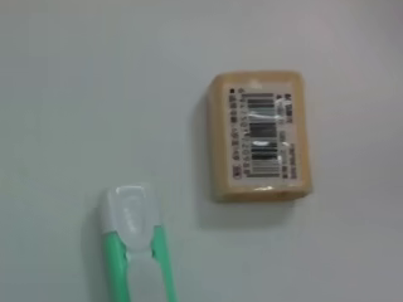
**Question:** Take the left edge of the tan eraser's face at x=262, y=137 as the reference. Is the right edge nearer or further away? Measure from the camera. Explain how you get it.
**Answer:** Normal (right, down, forward): x=0.24, y=-0.29, z=-0.93
Result: further away

